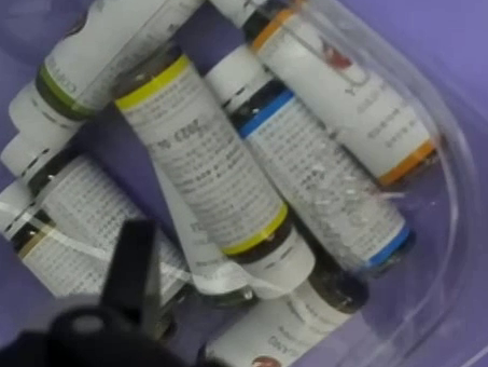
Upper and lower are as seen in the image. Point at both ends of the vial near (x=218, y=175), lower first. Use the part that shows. (x=294, y=288) and (x=142, y=63)
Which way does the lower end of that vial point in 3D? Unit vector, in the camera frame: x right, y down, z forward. (0.52, 0.78, 0.35)
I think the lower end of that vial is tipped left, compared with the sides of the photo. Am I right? No.
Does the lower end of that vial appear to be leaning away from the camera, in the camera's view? Yes.
